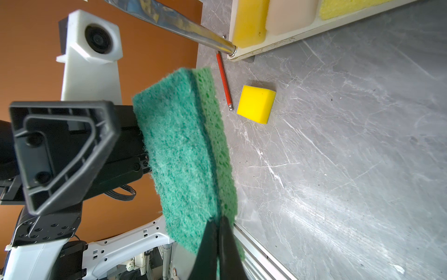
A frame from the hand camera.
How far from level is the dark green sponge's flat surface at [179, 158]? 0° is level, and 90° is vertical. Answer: 23°
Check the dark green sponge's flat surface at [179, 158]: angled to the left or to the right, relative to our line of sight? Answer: left
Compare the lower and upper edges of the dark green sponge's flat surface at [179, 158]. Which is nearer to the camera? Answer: upper
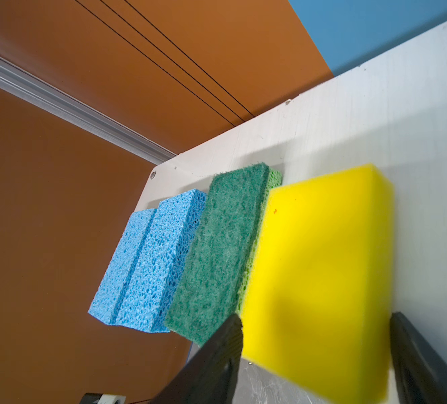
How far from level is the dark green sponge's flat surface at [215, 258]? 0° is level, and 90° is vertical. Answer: 1°
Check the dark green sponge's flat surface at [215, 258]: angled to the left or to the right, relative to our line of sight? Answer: left
